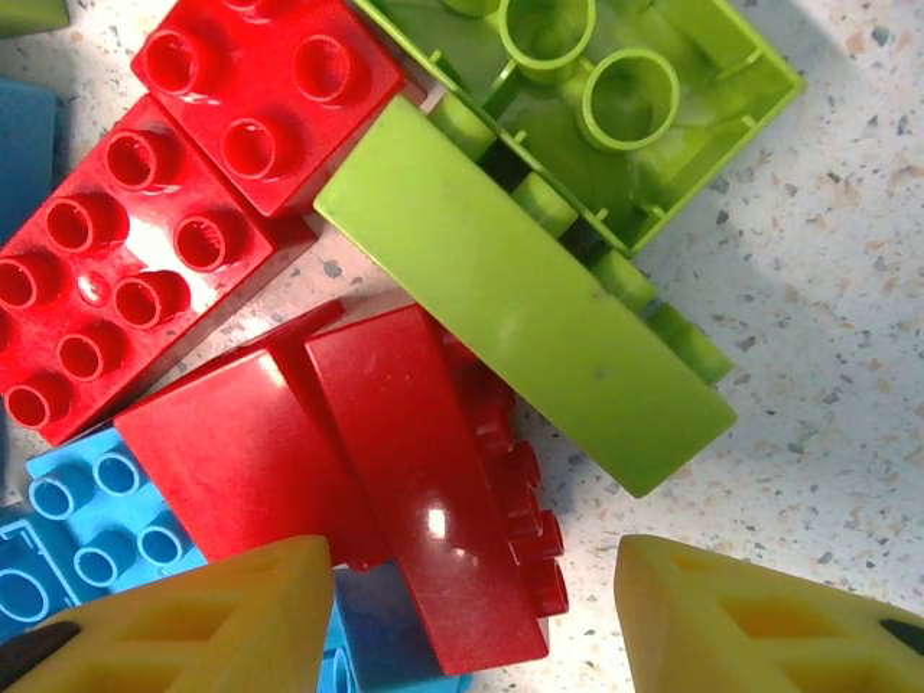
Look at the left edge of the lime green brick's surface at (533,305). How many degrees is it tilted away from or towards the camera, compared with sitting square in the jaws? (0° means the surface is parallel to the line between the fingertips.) Away by 6 degrees
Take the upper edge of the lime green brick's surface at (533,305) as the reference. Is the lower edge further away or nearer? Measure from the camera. Further away
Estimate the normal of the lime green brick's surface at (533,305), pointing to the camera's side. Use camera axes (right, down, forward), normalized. [-0.12, 0.26, -0.96]
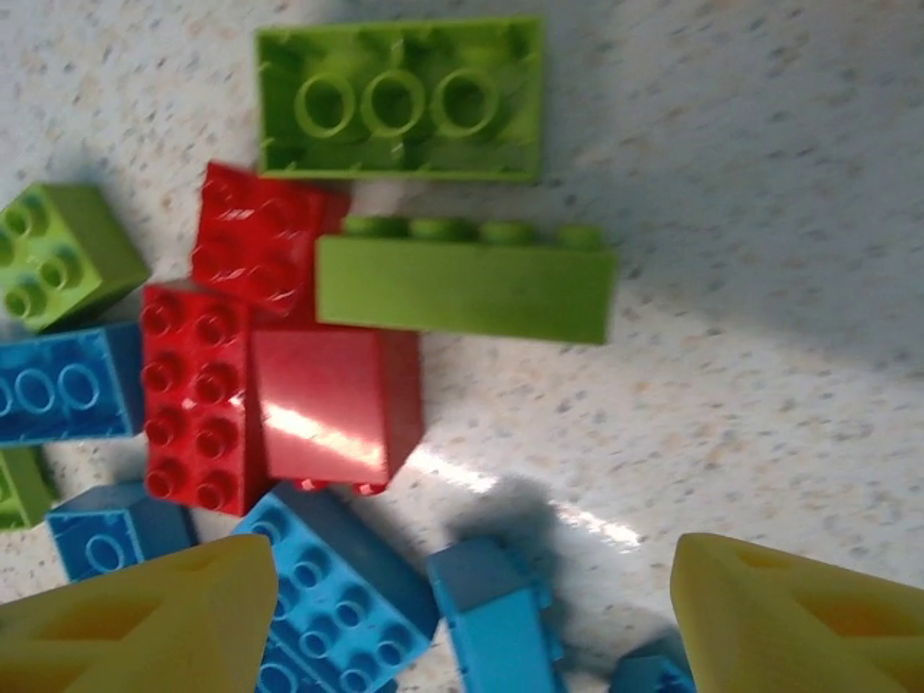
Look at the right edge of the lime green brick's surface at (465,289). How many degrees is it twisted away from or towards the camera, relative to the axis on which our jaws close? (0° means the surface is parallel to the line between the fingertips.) Towards by 12 degrees
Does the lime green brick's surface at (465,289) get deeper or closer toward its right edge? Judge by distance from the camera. Closer
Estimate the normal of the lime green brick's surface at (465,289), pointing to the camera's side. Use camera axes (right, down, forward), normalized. [-0.22, 0.20, -0.95]
